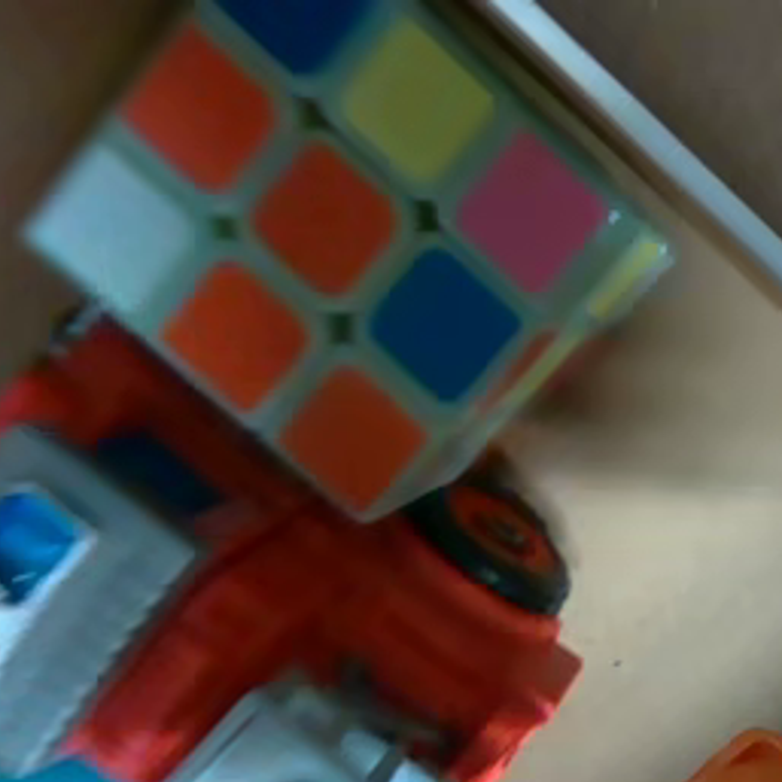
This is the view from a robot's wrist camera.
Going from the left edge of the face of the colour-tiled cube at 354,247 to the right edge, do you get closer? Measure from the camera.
yes
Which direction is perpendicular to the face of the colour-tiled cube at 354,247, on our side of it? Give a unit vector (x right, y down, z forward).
x=-0.38, y=0.09, z=-0.92
